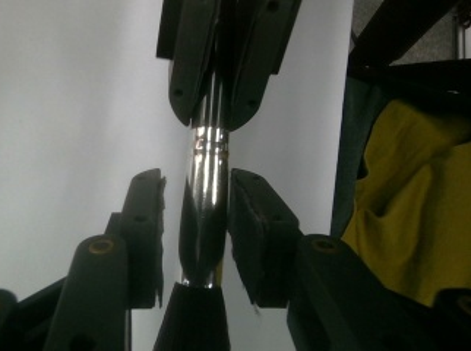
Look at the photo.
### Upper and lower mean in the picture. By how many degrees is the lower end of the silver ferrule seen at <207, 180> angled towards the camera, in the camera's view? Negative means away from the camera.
4

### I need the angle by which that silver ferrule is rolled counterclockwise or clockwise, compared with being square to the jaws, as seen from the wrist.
Clockwise by 5 degrees.

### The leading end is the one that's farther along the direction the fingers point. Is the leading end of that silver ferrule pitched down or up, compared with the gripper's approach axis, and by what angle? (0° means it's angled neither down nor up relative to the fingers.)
Up by 68 degrees.

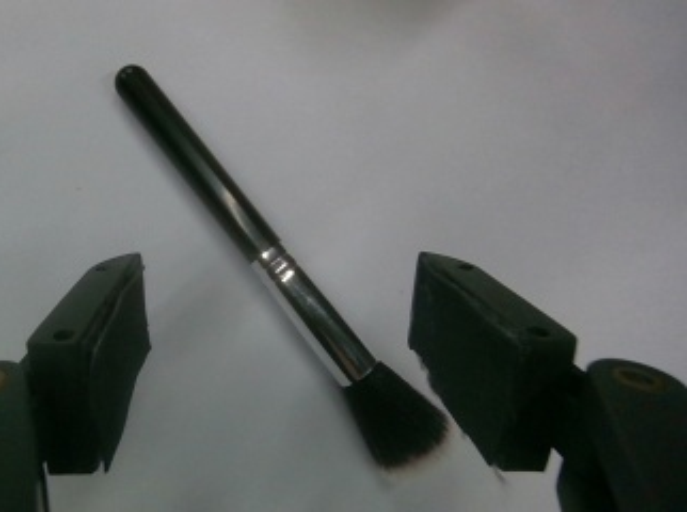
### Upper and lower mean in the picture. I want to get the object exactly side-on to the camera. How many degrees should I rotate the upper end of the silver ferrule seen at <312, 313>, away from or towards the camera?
Turn it away from the camera by 7 degrees.

